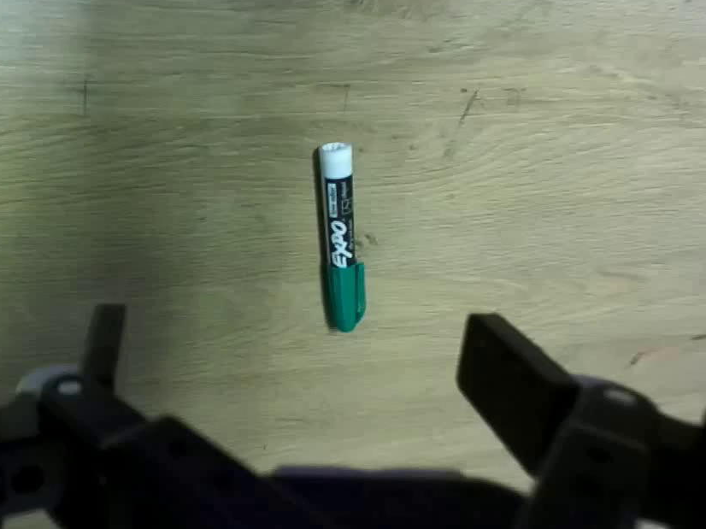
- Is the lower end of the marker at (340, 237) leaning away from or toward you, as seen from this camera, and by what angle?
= away from me by 21°
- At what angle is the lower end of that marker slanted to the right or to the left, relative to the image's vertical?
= to the right by 4°
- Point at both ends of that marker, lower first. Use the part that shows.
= (348, 331) and (333, 142)
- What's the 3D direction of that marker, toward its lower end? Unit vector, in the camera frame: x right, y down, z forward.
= [0.06, 0.92, 0.40]
